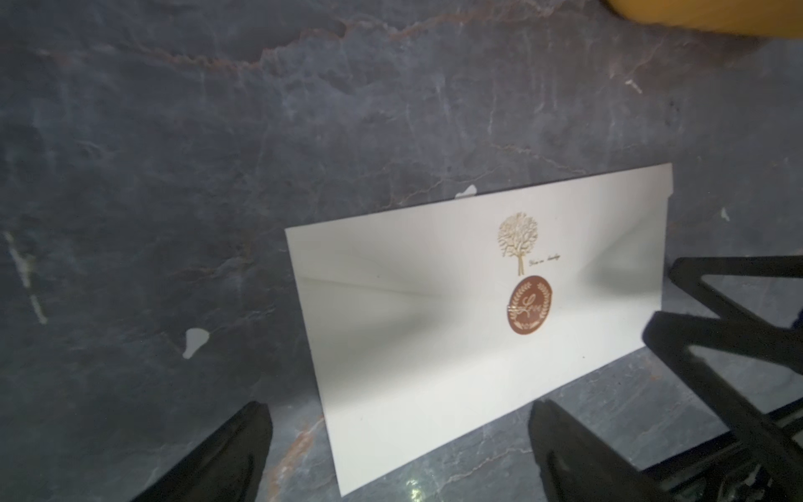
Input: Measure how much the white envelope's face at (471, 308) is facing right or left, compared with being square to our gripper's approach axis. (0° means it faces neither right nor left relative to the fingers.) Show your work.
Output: Normal (right, down, forward): (0.36, 0.17, -0.92)
Fingers: (-0.01, -0.45, 0.90)
Result: Right by 21 degrees.
